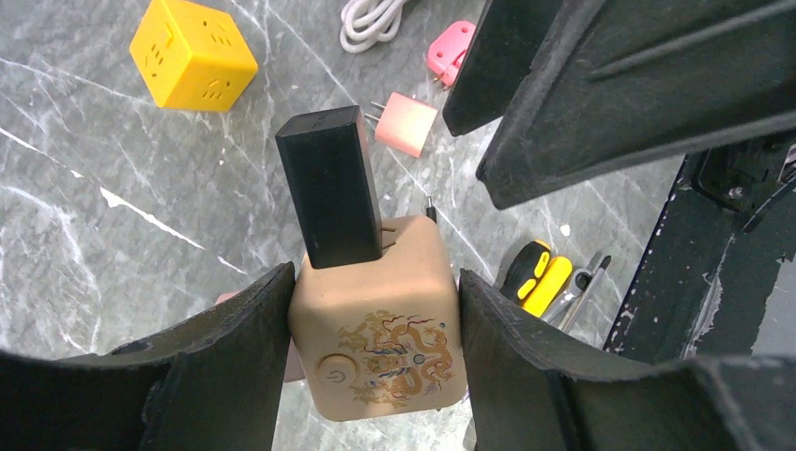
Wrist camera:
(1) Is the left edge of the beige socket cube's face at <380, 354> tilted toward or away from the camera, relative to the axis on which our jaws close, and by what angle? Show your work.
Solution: Normal (right, down, forward): x=0.01, y=0.35, z=-0.94
Line between the fingertips: x=1.00, y=0.01, z=0.00
Result: toward the camera by 1°
